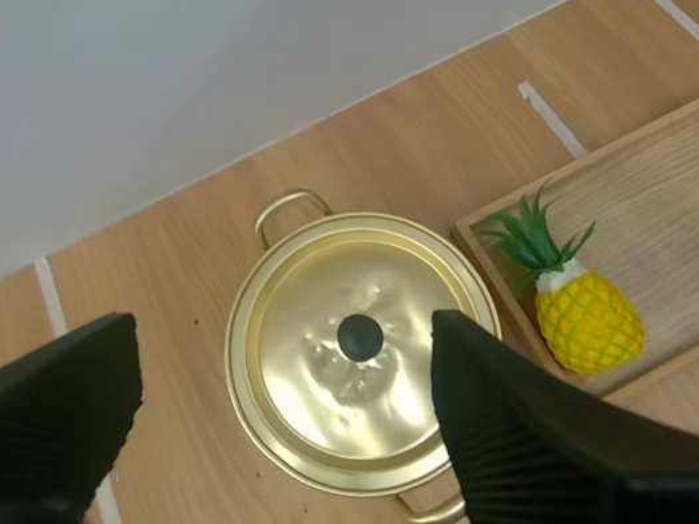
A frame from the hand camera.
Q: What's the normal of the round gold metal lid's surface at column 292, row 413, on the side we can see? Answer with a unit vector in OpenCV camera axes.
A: x=-0.12, y=-0.28, z=-0.95
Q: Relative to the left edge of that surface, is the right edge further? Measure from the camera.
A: No
